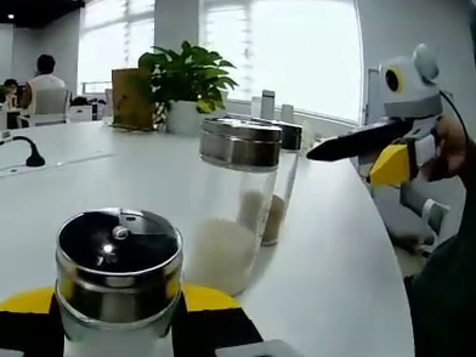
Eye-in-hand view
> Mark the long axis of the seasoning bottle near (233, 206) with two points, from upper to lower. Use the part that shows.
(244, 119) and (214, 291)
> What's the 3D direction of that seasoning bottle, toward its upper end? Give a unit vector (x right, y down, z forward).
(0.14, -0.95, -0.27)
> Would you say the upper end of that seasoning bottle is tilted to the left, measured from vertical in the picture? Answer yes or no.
no
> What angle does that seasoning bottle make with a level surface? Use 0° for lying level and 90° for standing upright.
89°
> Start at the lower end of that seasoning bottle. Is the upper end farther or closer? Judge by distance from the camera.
closer
